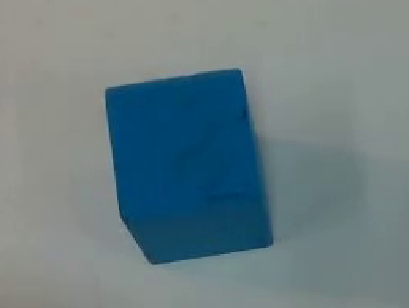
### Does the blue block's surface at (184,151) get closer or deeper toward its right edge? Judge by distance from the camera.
Closer.

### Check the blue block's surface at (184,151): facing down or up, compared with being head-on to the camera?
Up.

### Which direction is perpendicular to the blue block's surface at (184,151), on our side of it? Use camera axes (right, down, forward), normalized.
x=-0.13, y=-0.43, z=-0.89

